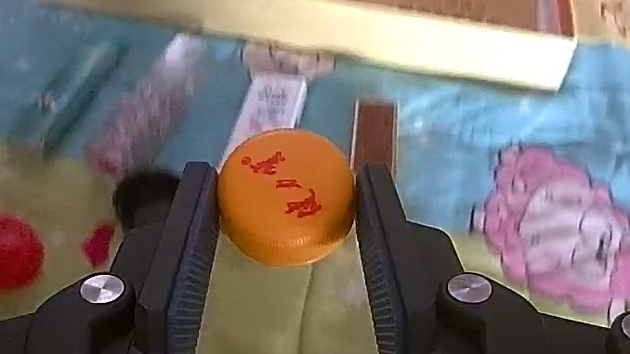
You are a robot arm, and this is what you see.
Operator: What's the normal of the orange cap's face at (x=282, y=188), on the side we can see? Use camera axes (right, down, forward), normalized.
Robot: x=0.03, y=-0.52, z=-0.85
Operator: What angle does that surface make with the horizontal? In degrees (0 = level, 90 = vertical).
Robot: 5°
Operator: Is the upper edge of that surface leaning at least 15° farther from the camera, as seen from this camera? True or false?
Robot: True
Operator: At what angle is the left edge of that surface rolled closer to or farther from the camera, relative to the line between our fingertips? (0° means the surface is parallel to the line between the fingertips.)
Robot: 0°
